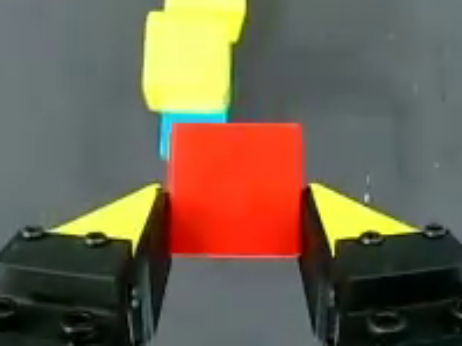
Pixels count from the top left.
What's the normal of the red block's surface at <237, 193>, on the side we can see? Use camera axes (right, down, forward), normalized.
x=0.01, y=-0.11, z=-0.99
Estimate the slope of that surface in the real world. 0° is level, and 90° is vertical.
3 degrees
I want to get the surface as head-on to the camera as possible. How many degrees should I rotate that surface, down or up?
turn it 4 degrees down
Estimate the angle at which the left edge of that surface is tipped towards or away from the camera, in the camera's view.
1 degree towards
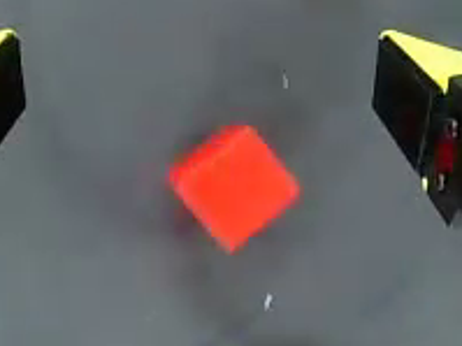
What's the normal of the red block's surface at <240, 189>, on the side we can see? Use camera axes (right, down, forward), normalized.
x=0.22, y=0.12, z=-0.97
